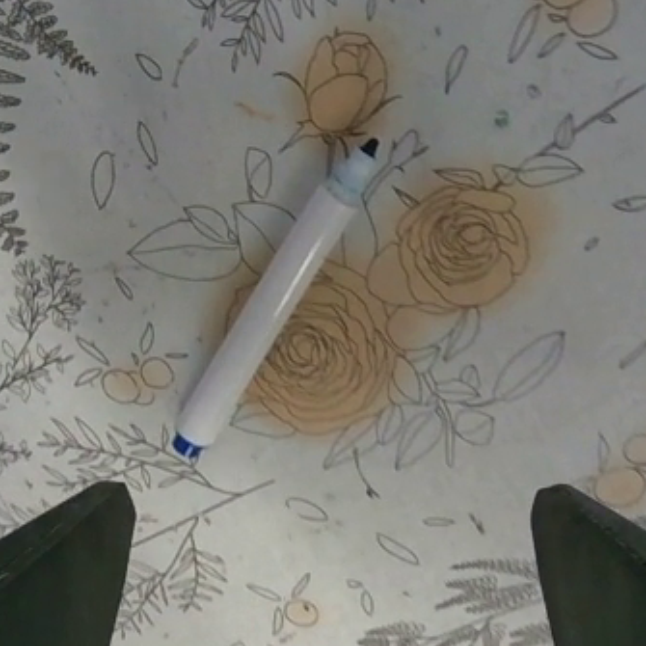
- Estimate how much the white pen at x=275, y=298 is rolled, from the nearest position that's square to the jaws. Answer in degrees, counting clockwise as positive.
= 33
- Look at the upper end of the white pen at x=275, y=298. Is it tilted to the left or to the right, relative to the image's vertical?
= to the right
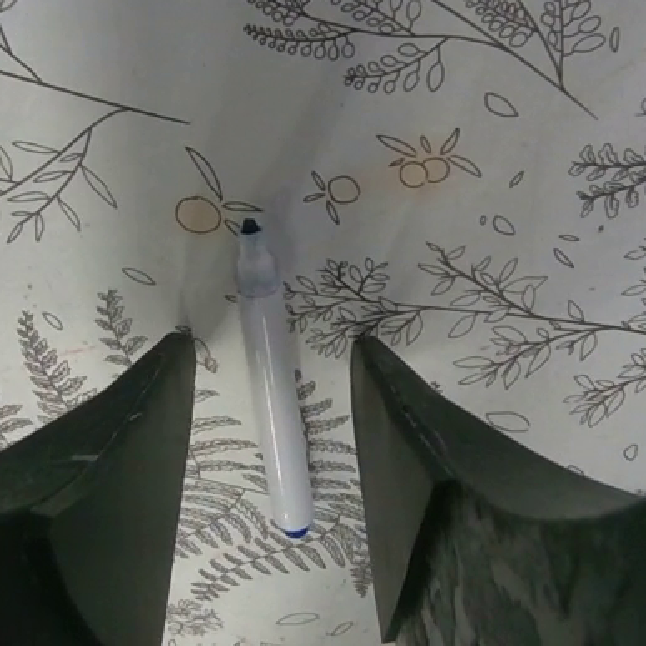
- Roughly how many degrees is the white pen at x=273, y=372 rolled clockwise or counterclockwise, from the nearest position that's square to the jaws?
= 6 degrees counterclockwise
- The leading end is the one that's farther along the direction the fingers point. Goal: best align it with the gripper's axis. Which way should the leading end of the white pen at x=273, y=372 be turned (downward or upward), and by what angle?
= turn it 70 degrees downward
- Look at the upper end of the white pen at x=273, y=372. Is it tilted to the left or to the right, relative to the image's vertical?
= to the left
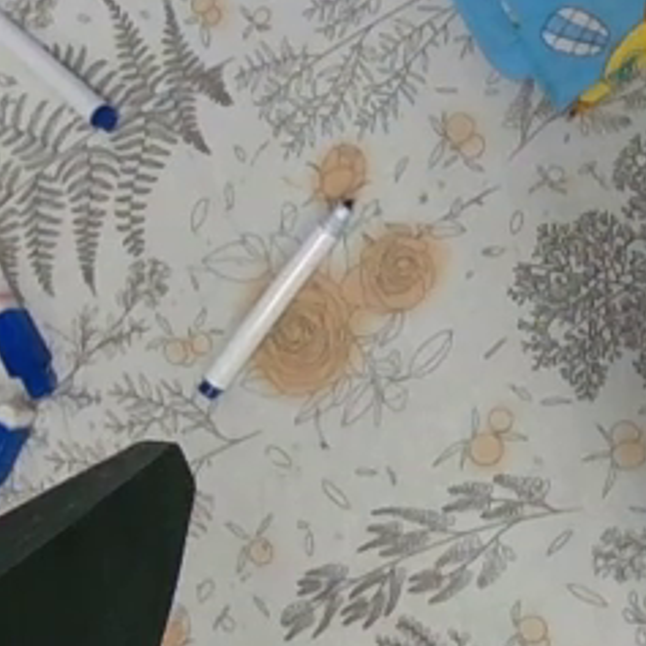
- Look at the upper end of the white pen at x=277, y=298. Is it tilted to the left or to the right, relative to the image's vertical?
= to the right
